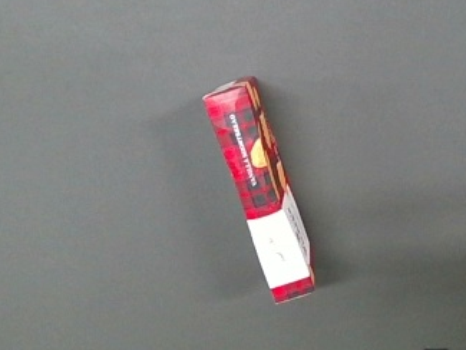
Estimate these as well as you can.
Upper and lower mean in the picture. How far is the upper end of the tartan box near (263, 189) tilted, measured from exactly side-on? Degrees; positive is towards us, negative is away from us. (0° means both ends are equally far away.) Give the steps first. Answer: Ends: upper (229, 82); lower (298, 296)
Axis, lower to upper (right, down, forward): x=-0.31, y=-0.93, z=-0.22
Result: 16
